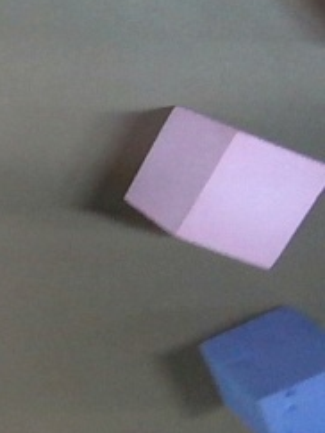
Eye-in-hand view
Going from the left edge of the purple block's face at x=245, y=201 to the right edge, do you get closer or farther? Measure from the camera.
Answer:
Farther
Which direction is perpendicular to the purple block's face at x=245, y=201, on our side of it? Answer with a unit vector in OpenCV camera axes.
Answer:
(0.47, 0.36, -0.81)
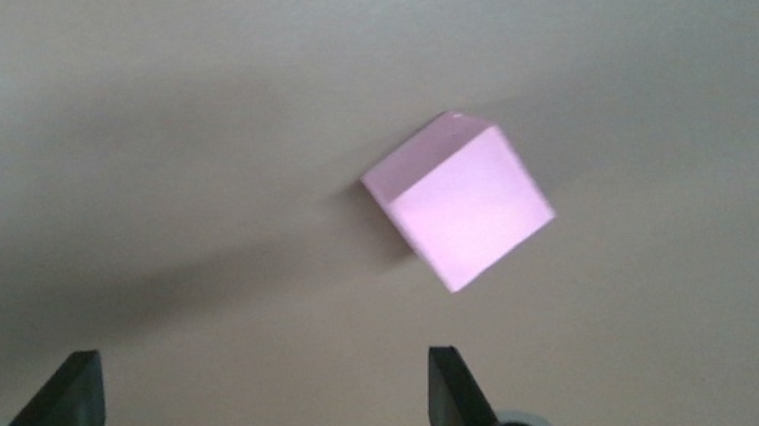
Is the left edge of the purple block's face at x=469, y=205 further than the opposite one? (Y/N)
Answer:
N
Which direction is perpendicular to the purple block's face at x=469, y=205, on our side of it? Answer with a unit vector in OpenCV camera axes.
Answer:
(0.21, 0.29, -0.93)
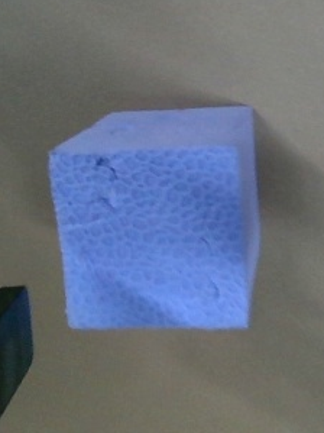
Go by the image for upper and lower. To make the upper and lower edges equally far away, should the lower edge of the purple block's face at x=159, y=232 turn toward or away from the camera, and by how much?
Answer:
Turn it 24° toward the camera
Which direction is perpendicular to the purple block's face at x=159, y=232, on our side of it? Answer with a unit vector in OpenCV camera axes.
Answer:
(-0.21, 0.37, -0.91)
